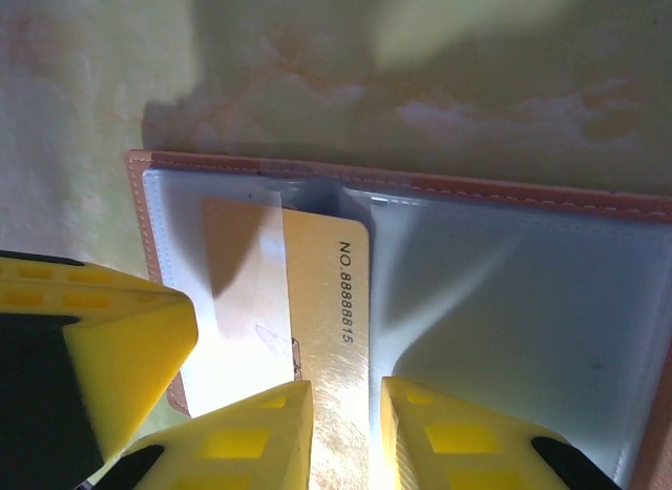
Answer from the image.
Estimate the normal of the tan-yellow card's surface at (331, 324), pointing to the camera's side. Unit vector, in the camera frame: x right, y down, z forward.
[-0.45, 0.35, -0.82]
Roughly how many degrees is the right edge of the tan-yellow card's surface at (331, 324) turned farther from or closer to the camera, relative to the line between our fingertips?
closer by 26 degrees
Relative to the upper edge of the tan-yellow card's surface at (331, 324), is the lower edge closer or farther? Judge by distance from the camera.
farther
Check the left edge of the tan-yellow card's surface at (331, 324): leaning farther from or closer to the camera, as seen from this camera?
farther
